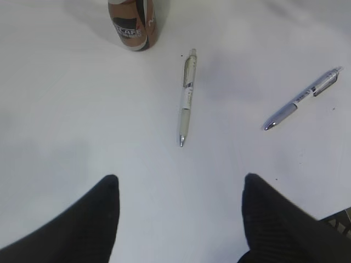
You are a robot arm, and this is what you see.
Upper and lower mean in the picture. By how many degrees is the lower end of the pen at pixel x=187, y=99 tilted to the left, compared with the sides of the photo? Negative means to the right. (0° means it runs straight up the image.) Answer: 6
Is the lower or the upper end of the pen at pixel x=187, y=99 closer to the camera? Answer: lower
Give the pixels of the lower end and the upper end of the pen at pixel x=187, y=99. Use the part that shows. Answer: x=182, y=147 and x=192, y=48
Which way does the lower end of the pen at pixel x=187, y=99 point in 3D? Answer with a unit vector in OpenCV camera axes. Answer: (-0.11, 0.98, -0.16)
